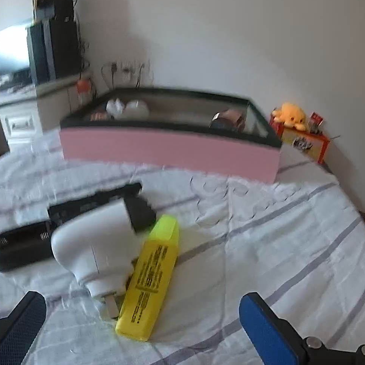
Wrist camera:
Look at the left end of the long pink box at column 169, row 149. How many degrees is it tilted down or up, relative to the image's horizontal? 7 degrees up
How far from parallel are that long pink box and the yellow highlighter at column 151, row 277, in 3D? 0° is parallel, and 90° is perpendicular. 87 degrees
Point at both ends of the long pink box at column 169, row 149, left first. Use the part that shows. column 59, row 143 and column 278, row 168
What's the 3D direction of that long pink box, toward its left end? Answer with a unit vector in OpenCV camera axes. [-0.99, -0.13, 0.03]
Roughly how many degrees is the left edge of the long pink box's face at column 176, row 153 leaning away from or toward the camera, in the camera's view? 7 degrees away
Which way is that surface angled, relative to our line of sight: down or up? down
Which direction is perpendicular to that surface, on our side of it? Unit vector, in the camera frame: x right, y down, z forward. [-0.09, 0.49, -0.86]
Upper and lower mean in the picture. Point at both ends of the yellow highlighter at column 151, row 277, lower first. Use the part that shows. column 131, row 338 and column 170, row 216
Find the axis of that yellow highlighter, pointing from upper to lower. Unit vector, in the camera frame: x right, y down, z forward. [-0.15, 0.55, -0.82]
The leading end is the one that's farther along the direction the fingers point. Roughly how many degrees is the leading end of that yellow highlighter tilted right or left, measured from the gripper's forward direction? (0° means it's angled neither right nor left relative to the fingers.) 19 degrees right
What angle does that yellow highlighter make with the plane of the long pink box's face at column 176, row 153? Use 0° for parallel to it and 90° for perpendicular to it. 85 degrees
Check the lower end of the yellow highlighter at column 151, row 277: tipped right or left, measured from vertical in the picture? left
